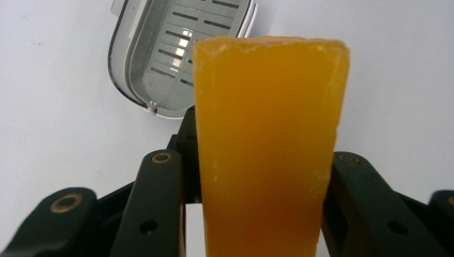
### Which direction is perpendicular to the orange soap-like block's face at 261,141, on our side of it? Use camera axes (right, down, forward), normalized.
[0.00, 0.29, -0.96]

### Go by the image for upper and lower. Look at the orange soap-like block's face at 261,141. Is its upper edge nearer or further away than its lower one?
nearer

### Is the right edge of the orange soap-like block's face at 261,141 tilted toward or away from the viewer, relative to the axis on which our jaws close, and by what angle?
0°

